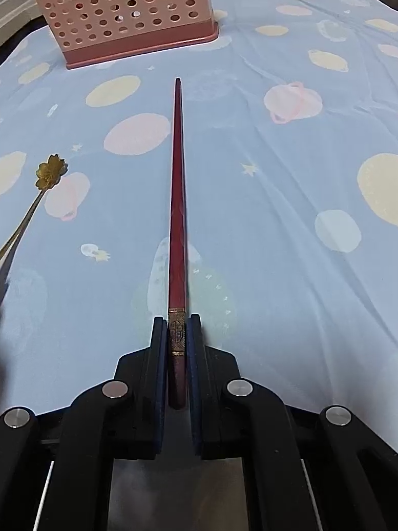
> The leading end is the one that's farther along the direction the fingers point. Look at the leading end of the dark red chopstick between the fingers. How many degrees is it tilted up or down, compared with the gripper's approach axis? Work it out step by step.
Ends: upper (178, 78); lower (177, 409)
Axis, lower to upper (right, down, forward): (-0.03, -0.86, 0.51)
Fingers: (-0.07, -0.31, 0.95)
Result: Up by 41 deg.
